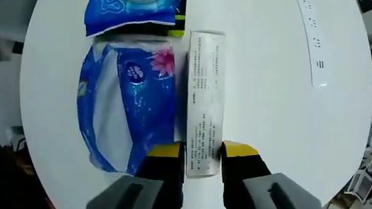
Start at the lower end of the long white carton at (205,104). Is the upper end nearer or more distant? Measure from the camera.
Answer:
nearer
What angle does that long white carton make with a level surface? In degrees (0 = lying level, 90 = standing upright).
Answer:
2 deg
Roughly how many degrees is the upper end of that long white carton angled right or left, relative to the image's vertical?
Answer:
right by 2 deg
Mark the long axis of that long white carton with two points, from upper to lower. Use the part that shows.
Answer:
(207,31) and (202,176)
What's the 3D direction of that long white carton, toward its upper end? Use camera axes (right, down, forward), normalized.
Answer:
(0.03, -0.99, -0.14)
